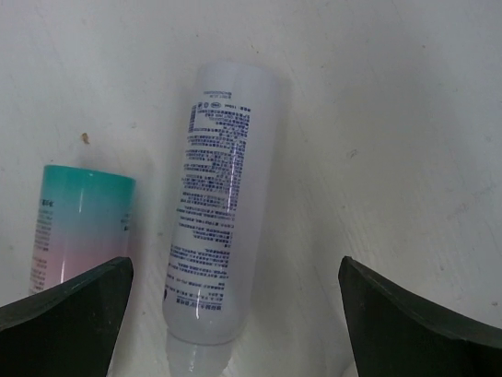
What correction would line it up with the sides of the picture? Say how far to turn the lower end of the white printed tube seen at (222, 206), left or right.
turn it right by 7°
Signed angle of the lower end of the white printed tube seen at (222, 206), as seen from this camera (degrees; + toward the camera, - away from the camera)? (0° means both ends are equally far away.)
0
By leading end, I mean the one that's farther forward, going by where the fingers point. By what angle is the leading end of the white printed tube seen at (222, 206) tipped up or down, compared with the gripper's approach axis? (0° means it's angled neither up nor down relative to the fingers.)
up by 42°
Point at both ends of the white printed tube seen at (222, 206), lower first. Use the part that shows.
(204, 344) and (241, 64)
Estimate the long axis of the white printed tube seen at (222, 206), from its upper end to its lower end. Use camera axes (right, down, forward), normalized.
x=-0.13, y=0.99, z=-0.06
